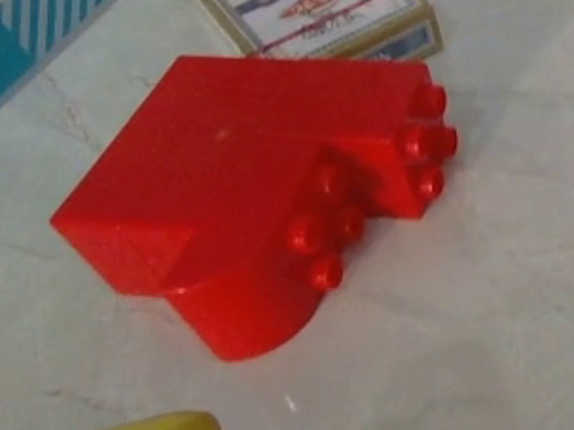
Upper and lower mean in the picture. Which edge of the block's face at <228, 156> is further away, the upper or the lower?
the upper edge
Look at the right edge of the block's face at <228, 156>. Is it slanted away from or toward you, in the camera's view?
toward me
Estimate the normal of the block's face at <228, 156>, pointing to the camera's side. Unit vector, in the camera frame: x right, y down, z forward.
x=-0.33, y=-0.63, z=-0.70
